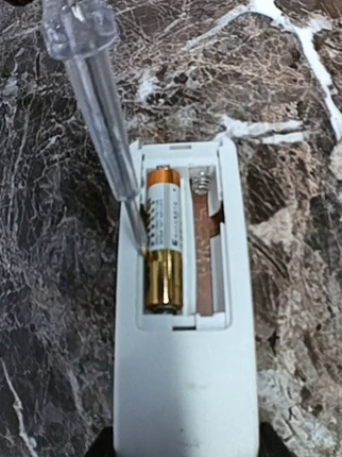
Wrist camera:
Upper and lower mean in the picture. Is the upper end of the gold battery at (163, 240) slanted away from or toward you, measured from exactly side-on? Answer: Away
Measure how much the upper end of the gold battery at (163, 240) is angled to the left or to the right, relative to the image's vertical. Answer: 1 degree left
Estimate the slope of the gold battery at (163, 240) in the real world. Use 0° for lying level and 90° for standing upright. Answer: 12 degrees
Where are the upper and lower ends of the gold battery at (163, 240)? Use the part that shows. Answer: (162, 167) and (165, 313)
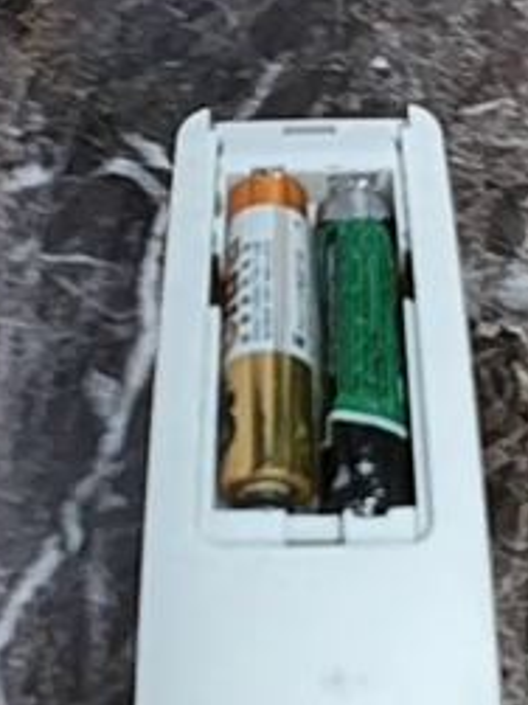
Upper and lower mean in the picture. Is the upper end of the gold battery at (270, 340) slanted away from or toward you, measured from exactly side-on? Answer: Away
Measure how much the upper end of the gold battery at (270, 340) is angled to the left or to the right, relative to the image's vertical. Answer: 1 degree left
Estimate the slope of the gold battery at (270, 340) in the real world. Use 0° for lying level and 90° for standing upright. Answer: 4 degrees
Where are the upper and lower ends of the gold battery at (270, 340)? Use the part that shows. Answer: (267, 172) and (272, 507)
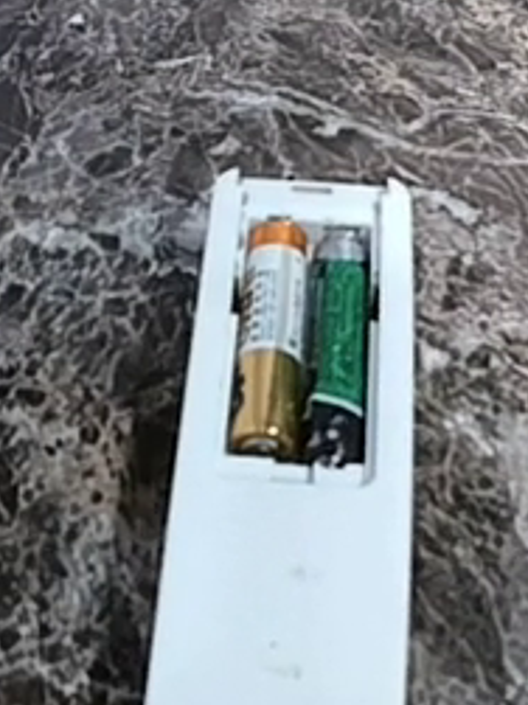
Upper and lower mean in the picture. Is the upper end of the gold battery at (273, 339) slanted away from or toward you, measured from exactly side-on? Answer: Away
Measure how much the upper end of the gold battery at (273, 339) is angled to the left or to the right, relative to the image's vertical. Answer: 3 degrees right
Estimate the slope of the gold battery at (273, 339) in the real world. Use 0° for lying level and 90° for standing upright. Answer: 1 degree
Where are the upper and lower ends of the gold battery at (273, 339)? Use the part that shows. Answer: (278, 219) and (267, 458)
